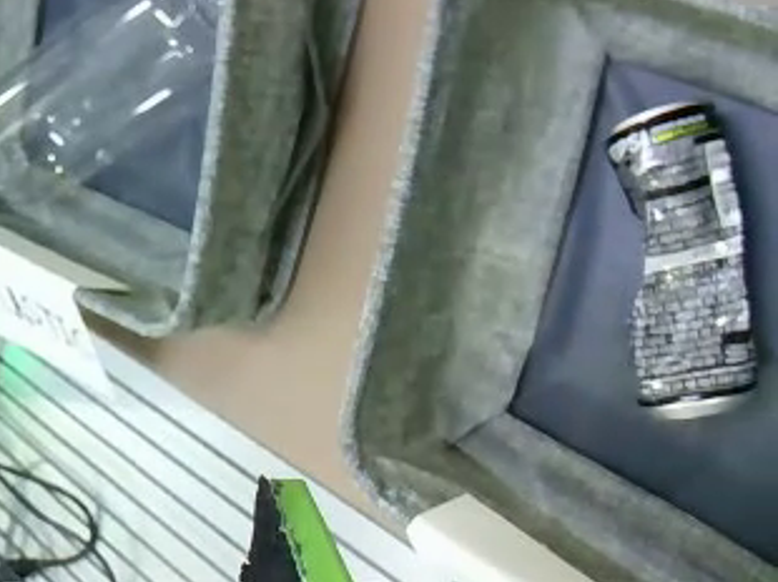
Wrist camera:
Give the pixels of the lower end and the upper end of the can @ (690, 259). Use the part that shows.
(697, 415) and (671, 104)
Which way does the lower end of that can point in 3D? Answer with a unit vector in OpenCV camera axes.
[0.10, 0.99, 0.06]
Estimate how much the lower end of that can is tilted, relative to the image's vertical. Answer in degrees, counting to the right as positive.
5
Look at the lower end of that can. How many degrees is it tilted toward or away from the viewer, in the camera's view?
away by 3°
